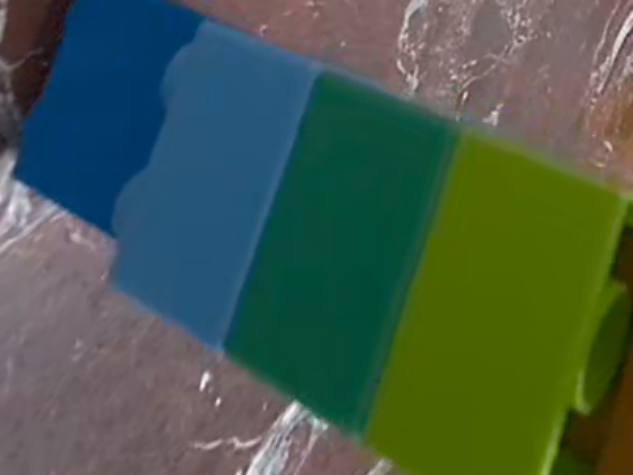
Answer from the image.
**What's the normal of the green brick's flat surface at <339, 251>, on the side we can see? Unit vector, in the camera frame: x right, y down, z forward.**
x=-0.59, y=0.04, z=-0.81

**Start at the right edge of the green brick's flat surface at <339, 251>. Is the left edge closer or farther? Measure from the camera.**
farther

